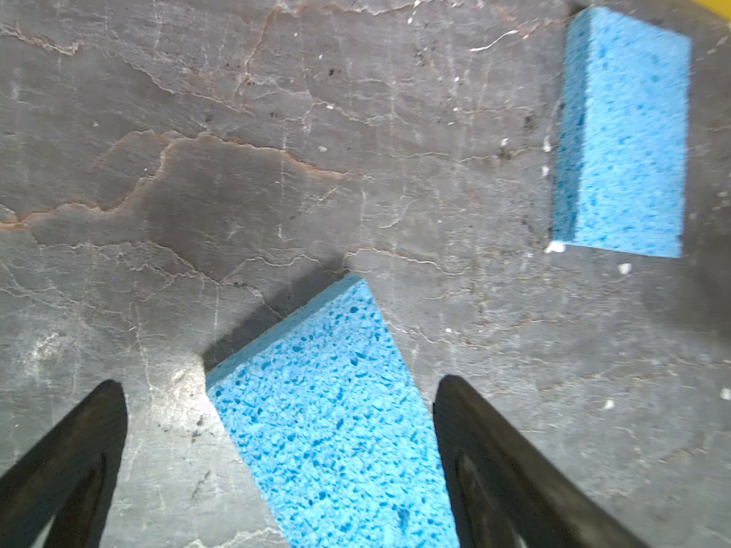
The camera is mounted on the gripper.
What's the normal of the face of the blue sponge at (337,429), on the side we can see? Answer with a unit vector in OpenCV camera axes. [0.45, 0.15, -0.88]
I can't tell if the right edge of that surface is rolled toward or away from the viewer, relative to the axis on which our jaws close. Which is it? away
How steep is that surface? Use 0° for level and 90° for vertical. 0°
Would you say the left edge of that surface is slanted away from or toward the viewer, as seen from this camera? toward
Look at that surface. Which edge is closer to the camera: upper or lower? upper
